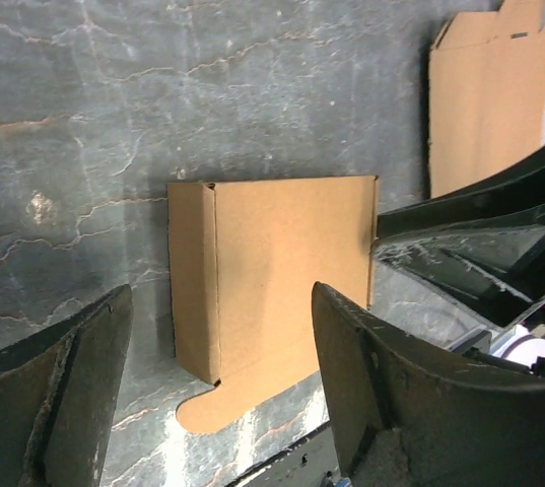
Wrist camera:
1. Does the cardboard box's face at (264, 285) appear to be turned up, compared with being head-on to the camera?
no
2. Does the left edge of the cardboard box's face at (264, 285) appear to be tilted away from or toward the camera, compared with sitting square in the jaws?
toward
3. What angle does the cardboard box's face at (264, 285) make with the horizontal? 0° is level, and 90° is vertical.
1 deg
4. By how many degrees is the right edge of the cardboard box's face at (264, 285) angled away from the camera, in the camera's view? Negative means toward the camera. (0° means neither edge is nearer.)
48
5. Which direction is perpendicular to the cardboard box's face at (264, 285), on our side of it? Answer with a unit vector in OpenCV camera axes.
x=0.75, y=0.13, z=-0.65
